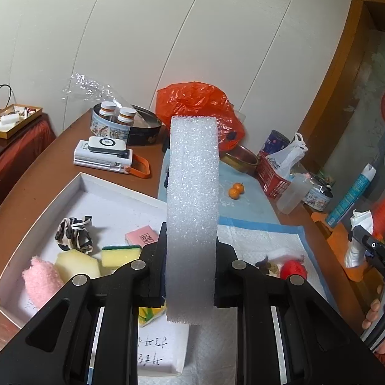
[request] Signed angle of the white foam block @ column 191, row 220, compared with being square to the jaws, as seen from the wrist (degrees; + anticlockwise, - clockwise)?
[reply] -2
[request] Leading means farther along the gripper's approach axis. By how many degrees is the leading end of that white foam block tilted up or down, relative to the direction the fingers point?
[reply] 66° up
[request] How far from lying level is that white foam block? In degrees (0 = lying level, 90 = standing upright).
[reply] 43°
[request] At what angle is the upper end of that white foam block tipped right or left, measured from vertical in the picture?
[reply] 2° right
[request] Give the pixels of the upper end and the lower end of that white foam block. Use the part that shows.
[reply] column 194, row 116 and column 186, row 323
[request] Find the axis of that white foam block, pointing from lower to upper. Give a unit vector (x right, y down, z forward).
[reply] [0.04, -0.99, 0.11]
